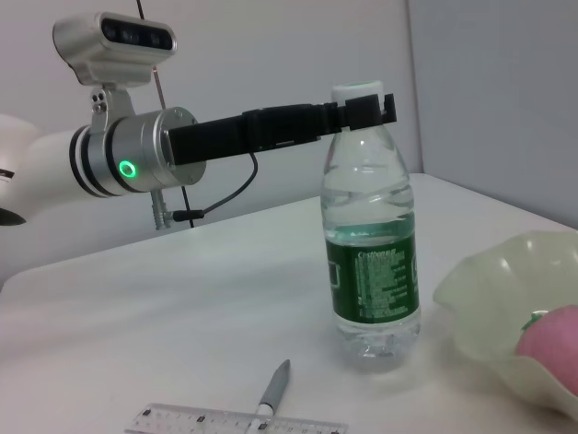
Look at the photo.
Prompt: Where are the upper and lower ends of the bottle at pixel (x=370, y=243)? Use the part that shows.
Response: (x=358, y=126) and (x=383, y=363)

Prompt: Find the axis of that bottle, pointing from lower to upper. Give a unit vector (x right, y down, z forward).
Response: x=-0.12, y=-0.98, z=-0.15

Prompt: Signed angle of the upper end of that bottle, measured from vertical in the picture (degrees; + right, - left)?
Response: -6

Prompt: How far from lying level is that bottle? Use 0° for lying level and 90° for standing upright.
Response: 79°.

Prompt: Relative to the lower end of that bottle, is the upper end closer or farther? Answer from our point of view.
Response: Closer.

